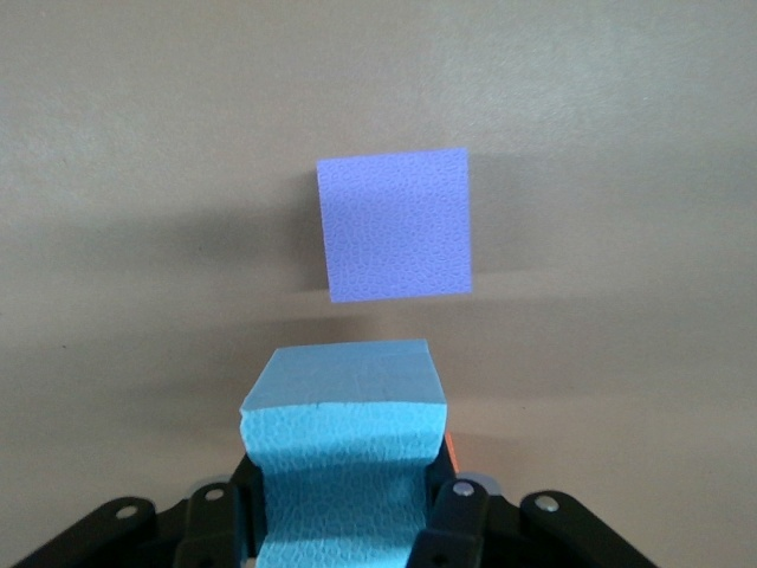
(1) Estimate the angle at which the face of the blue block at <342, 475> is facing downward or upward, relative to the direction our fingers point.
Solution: Downward by 2 deg.
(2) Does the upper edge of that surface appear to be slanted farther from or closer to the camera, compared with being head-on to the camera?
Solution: Closer to the camera.
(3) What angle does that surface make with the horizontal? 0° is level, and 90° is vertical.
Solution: 8 deg.
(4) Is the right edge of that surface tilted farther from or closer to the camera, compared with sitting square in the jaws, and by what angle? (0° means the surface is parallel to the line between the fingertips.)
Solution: Farther from the camera by 3 deg.
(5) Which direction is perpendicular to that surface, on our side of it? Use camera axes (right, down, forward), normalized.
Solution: (0.05, 0.15, -0.99)
